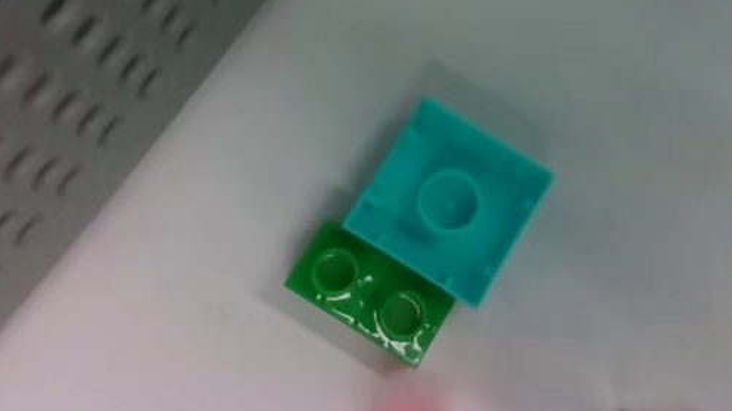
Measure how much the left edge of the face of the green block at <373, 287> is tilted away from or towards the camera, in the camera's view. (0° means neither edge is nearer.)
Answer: away by 1°
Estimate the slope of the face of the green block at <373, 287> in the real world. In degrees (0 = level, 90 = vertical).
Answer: 3°
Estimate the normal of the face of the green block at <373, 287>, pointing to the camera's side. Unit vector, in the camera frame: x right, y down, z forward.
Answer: x=-0.02, y=-0.11, z=-0.99
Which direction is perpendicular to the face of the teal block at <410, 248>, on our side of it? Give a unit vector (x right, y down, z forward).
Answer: x=0.07, y=-0.15, z=-0.99
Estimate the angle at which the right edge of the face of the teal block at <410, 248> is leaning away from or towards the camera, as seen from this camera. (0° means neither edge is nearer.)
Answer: away by 7°
